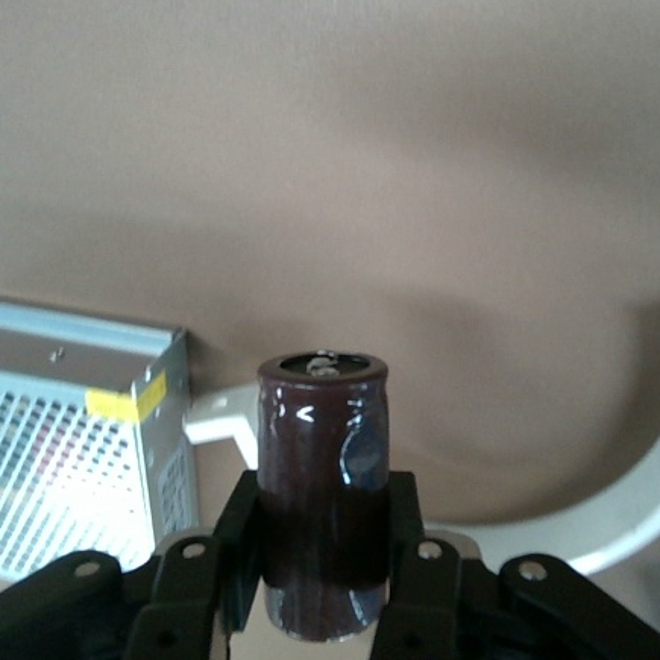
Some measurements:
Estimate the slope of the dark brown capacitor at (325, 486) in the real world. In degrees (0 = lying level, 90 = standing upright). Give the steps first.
Ends: upper (323, 351); lower (326, 641)
Axis, lower to upper (right, down, forward): [-0.01, -0.98, -0.19]
Up: [-0.24, 0.46, -0.86]
Result: 17 deg
